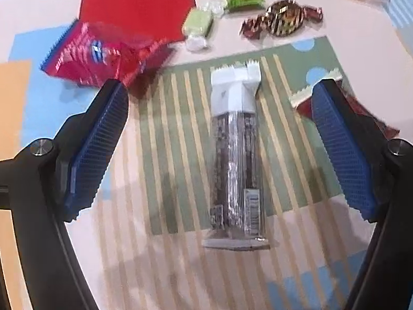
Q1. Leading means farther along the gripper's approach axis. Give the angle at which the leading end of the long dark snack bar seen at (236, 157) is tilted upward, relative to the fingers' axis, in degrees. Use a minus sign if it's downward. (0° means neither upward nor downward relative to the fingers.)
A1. 29

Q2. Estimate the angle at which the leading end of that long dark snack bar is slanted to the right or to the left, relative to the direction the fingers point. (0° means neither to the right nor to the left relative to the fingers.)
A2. left by 1 deg

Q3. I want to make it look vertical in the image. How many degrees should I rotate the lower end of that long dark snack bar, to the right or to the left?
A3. turn it left by 2 deg

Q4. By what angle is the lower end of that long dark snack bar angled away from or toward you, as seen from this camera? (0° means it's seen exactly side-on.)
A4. toward by 19 deg

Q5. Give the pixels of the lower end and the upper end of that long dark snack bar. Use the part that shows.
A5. (239, 250) and (232, 62)

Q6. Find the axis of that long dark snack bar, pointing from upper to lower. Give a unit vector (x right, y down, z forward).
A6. [-0.01, 0.95, -0.31]

